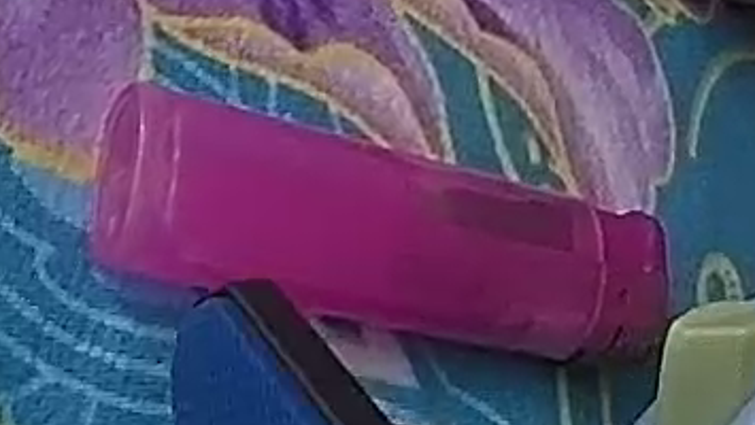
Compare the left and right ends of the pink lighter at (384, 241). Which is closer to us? left
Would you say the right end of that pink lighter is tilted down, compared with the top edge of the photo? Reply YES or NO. YES
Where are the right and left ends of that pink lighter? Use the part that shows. (669, 312) and (96, 163)
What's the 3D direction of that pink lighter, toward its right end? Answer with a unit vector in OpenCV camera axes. x=0.82, y=0.23, z=0.53
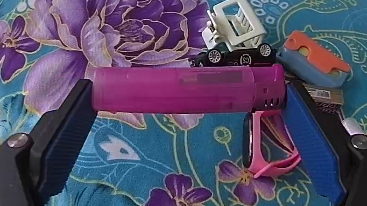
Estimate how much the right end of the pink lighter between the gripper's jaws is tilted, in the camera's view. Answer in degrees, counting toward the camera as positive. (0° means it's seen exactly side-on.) -5
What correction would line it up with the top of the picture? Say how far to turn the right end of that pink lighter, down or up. turn it down by 1 degree
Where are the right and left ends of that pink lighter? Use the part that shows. (285, 86) and (92, 90)
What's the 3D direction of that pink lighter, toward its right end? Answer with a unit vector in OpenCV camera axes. x=1.00, y=-0.02, z=0.06
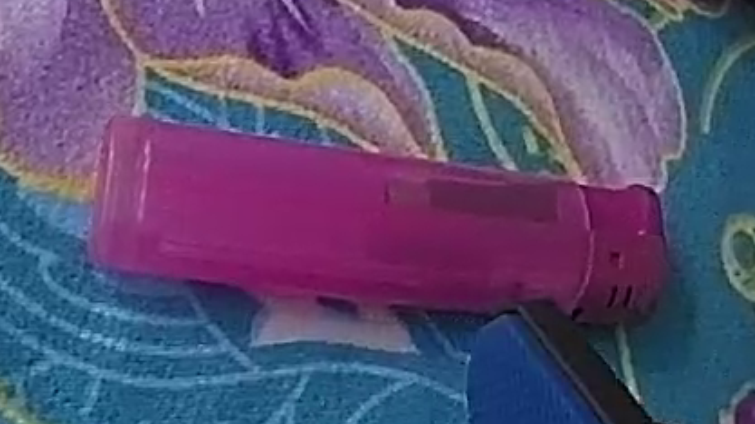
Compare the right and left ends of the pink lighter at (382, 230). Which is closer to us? left
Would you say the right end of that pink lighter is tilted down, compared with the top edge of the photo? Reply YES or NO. YES
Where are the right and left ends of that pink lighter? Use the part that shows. (667, 269) and (96, 181)
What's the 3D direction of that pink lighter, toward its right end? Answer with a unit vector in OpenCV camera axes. x=0.93, y=0.16, z=0.34
